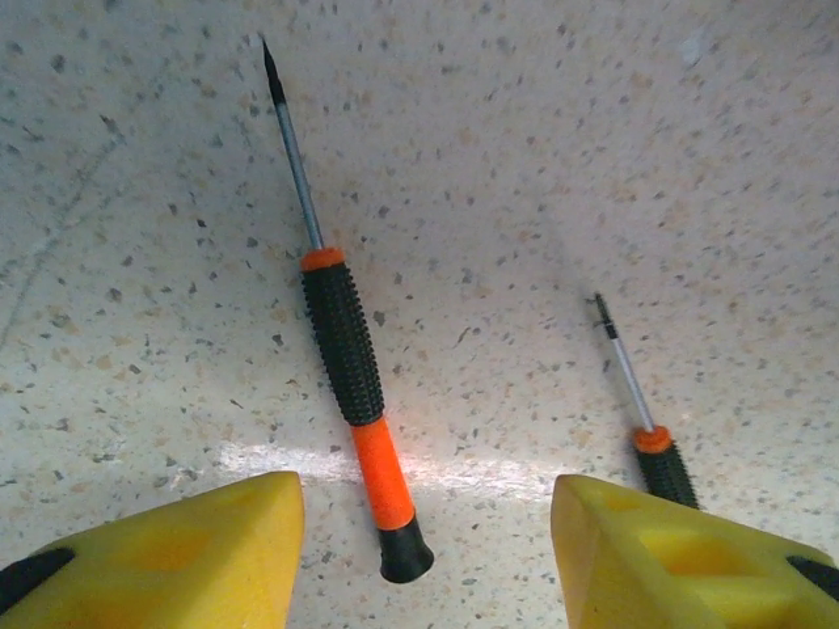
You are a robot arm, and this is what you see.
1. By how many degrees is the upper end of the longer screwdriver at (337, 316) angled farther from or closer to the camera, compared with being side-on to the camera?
Closer to the camera by 8°.
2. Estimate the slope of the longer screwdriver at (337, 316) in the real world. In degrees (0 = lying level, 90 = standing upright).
6°.
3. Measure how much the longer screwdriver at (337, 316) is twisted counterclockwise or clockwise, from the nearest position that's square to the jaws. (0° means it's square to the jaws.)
Counterclockwise by 15°.
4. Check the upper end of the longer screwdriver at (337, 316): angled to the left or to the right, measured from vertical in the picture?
To the left.
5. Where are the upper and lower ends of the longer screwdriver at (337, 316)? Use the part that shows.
(263, 41) and (411, 580)
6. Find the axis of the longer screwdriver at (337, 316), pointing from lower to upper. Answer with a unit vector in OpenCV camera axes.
(-0.24, -0.96, -0.14)
